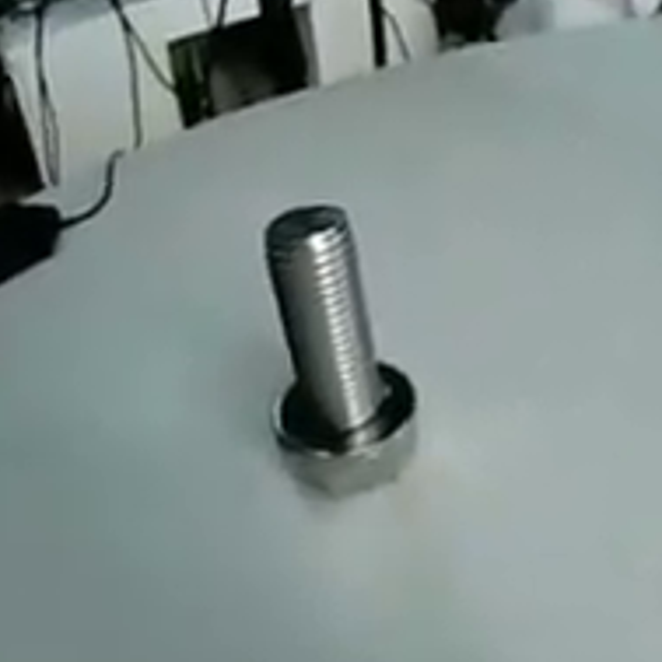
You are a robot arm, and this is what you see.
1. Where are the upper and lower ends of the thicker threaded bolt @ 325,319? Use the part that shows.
296,208 and 356,431
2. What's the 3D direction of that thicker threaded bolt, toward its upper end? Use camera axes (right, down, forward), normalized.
x=-0.23, y=-0.83, z=-0.51
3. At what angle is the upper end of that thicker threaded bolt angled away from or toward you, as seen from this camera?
Toward me by 30°.
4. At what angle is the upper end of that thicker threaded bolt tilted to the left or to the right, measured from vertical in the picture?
To the left by 15°.
